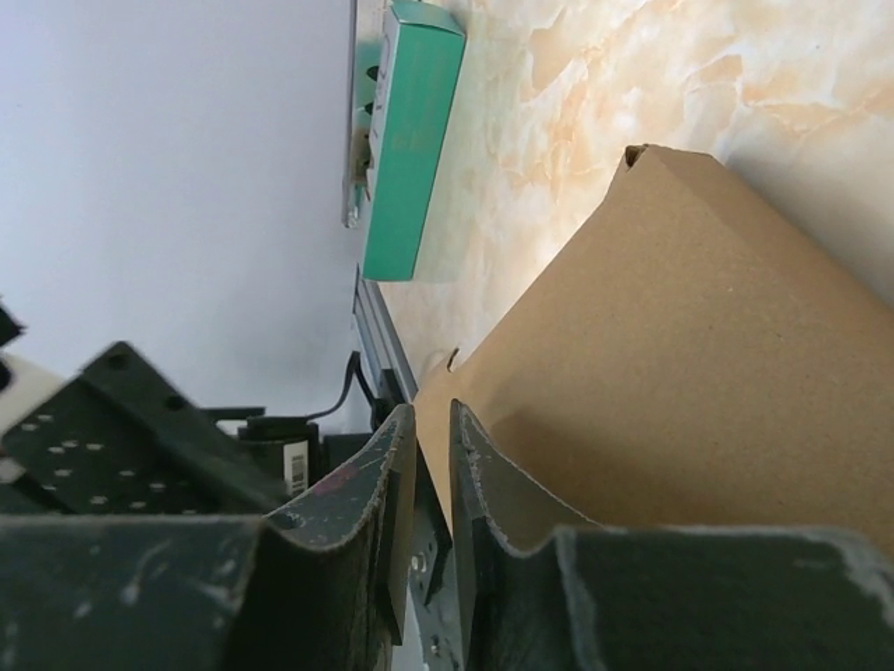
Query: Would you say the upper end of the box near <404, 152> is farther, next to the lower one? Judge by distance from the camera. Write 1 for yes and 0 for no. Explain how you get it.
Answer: Ends: upper <431, 5>; lower <381, 280>
Axis, lower to upper (right, down, forward): x=0.22, y=-0.73, z=-0.65
Result: 0
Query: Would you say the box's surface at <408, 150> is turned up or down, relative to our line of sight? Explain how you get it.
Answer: Normal (right, down, forward): x=0.21, y=0.69, z=-0.70
Result: Down
